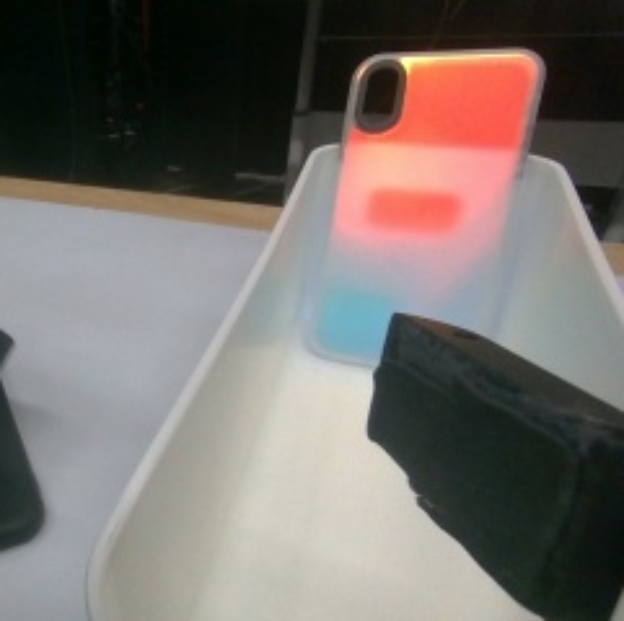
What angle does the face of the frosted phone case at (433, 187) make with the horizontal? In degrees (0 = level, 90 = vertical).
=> 75 degrees
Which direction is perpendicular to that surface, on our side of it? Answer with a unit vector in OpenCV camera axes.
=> (0.00, 0.26, -0.97)
